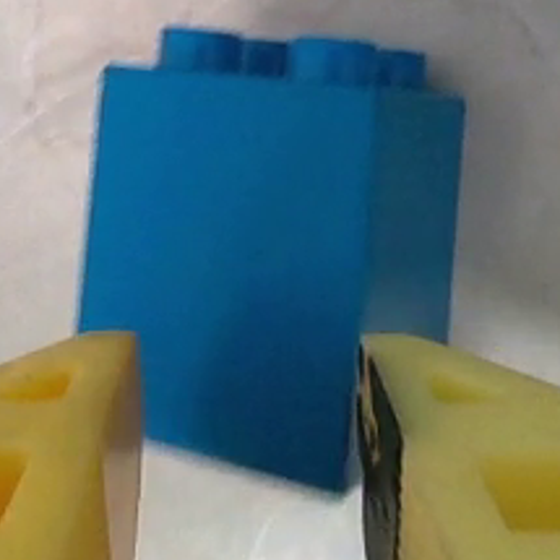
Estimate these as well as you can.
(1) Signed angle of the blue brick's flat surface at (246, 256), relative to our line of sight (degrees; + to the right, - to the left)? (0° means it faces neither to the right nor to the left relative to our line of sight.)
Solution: -27
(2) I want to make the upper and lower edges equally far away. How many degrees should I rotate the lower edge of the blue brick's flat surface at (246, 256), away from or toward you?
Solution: turn it 5° toward me
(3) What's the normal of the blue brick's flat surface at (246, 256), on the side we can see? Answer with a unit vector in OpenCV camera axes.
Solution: [-0.43, 0.11, -0.90]
